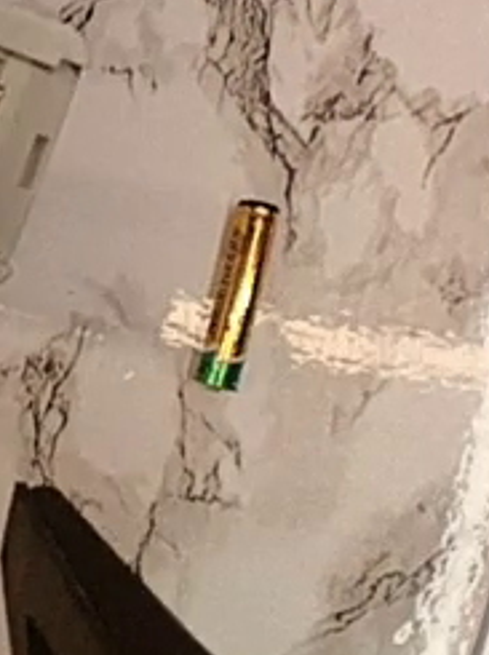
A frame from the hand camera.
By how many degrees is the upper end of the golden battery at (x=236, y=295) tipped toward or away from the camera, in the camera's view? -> away by 6 degrees
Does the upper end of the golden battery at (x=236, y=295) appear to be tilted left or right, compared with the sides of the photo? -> right
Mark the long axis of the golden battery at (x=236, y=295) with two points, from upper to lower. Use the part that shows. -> (x=256, y=201) and (x=213, y=389)
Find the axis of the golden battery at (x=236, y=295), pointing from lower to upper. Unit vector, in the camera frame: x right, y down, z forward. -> (0.22, -0.97, 0.07)
